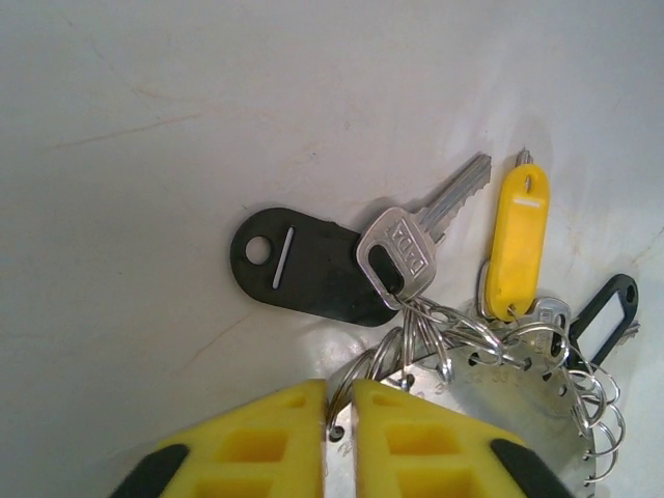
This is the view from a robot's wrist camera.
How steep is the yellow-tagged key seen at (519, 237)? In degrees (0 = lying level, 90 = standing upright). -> 2°
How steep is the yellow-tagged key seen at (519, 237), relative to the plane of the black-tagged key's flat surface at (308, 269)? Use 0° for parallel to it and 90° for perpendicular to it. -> 2°
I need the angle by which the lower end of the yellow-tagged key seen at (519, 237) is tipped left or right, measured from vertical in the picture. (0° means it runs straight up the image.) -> left by 8°
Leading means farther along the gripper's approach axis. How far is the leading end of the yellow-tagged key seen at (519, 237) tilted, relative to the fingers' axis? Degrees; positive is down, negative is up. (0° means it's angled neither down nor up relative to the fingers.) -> -67
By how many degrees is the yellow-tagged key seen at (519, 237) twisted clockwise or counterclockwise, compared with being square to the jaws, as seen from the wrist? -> clockwise by 9°
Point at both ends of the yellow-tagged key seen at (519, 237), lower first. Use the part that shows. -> (507, 321) and (532, 150)
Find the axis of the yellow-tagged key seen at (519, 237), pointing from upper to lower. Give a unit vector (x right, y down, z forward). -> [-0.12, 0.99, 0.06]
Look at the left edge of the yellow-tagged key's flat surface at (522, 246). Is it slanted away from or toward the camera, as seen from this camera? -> toward the camera
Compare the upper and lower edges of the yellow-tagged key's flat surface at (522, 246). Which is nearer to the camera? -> the upper edge
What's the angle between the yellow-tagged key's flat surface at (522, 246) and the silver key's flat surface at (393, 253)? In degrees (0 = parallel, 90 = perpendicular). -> 12°
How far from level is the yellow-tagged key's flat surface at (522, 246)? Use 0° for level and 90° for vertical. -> 4°
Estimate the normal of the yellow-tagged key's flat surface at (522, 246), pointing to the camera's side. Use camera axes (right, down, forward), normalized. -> [0.40, 0.10, -0.91]
